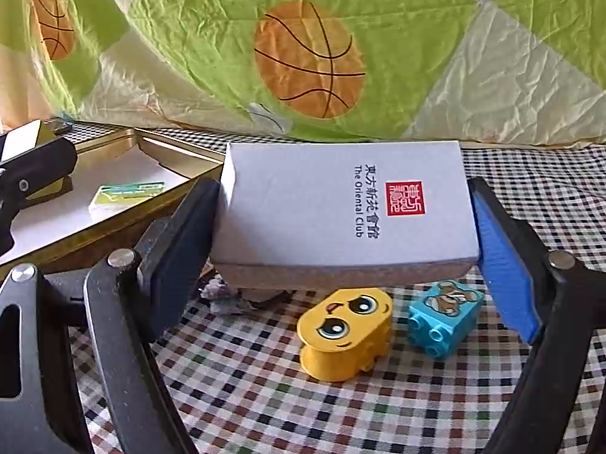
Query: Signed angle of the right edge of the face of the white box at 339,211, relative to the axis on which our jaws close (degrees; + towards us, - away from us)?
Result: 1
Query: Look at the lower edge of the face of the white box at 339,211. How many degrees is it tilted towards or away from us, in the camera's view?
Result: Towards by 23°.
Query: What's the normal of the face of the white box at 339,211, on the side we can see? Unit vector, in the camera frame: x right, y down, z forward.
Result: [-0.09, -0.35, -0.93]
